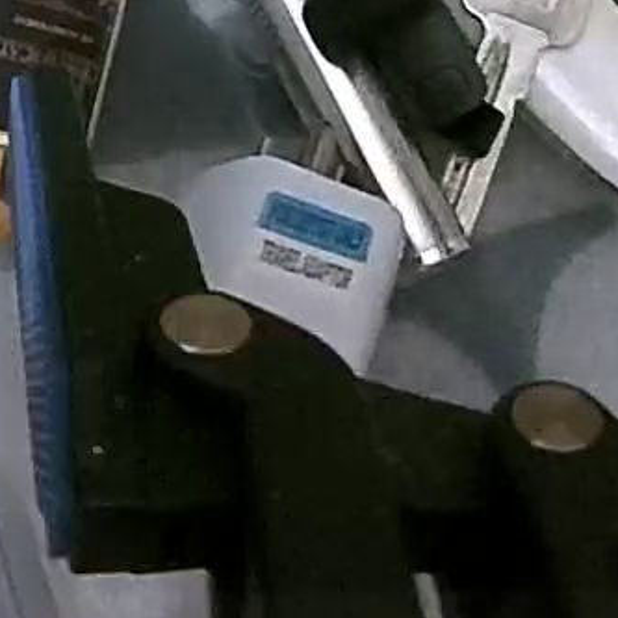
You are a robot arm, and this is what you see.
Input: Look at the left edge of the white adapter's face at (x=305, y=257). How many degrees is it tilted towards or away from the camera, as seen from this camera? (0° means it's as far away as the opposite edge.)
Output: Towards by 17 degrees
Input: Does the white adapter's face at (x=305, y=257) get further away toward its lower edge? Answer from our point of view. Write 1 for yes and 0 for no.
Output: 0
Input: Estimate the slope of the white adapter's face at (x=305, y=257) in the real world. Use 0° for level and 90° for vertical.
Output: 4 degrees
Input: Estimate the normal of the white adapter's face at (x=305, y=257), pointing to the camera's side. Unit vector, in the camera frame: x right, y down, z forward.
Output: x=0.28, y=-0.24, z=-0.93
